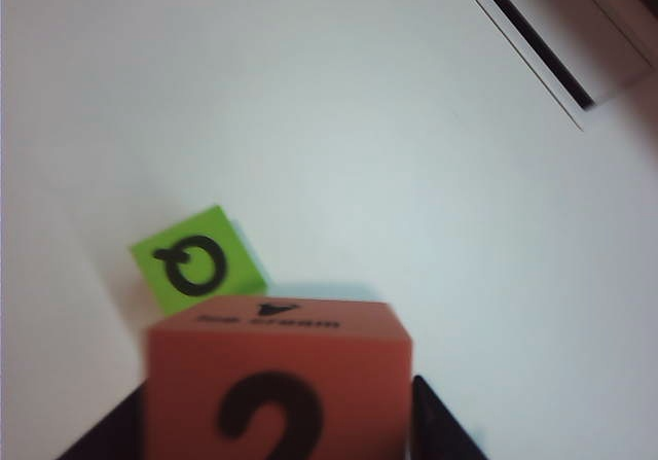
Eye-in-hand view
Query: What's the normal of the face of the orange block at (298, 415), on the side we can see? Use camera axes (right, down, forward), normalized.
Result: [-0.03, 0.07, -1.00]
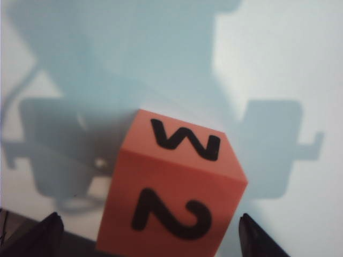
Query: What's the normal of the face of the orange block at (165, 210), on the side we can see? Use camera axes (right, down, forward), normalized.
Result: [-0.02, 0.32, -0.95]
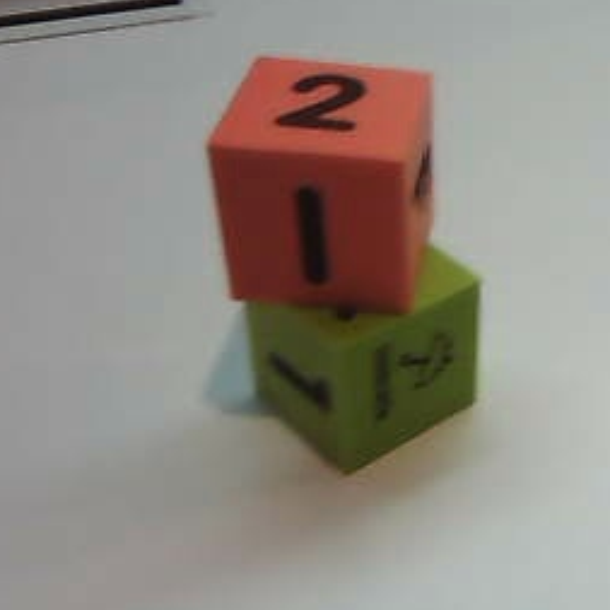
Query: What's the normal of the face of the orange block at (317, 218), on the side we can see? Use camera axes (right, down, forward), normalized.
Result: [-0.21, 0.61, -0.76]
